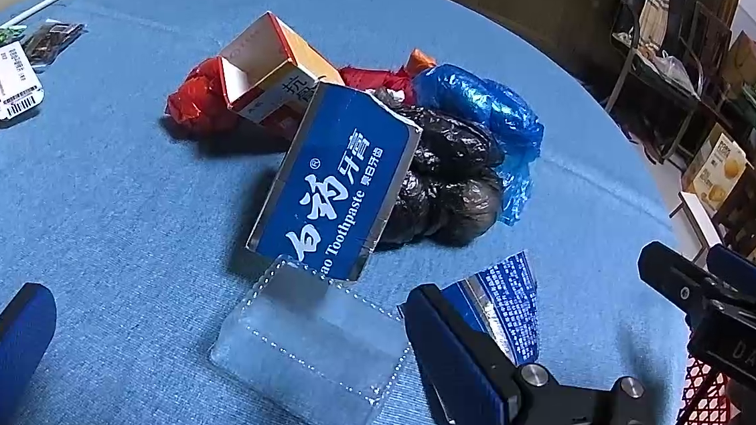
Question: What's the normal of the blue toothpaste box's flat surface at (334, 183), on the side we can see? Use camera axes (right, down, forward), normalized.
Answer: (-0.02, -0.07, -1.00)

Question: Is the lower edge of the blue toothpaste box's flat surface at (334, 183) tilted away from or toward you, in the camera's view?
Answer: Toward

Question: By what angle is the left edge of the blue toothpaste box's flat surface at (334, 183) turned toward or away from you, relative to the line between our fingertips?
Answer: 23 degrees away

